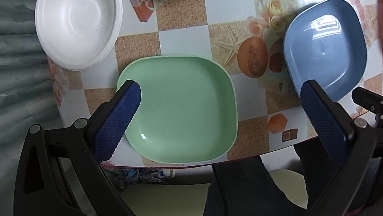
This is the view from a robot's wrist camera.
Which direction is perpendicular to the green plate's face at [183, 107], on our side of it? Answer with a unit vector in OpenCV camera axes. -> x=-0.04, y=0.34, z=-0.94
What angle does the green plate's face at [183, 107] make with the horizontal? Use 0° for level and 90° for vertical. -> 1 degree
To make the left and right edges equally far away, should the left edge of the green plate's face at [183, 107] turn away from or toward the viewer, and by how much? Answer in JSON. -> {"turn": "toward", "degrees": 5}
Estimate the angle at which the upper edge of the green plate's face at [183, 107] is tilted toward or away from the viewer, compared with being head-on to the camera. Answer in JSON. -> {"direction": "toward", "degrees": 20}
